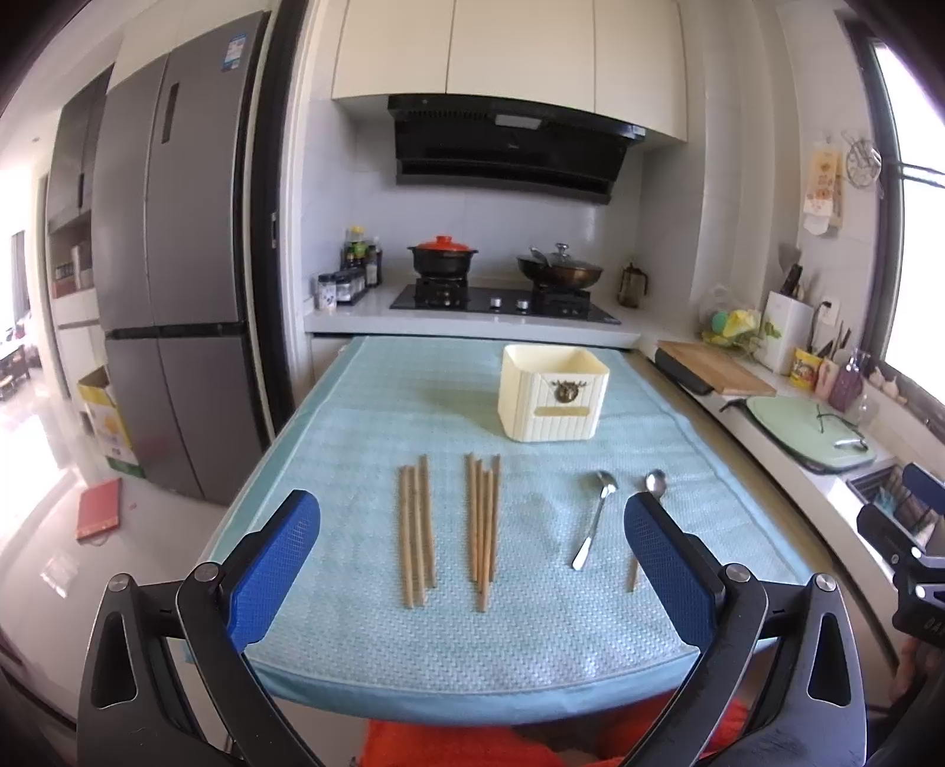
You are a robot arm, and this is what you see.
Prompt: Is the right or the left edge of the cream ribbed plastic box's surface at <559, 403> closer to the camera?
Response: Left

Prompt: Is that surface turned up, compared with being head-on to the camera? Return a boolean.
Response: False

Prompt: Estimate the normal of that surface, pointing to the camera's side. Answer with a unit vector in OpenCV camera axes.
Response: x=0.11, y=0.43, z=-0.89

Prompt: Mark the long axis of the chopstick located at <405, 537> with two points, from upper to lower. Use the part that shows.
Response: <403, 466> and <408, 608>

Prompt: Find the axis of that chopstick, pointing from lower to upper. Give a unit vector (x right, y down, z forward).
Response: x=-0.16, y=-0.42, z=0.89

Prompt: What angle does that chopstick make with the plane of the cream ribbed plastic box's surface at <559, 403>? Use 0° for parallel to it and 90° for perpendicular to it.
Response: 87 deg

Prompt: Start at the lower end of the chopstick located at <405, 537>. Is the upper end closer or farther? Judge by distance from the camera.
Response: Farther

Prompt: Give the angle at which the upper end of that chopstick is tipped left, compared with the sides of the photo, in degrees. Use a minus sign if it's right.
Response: 2

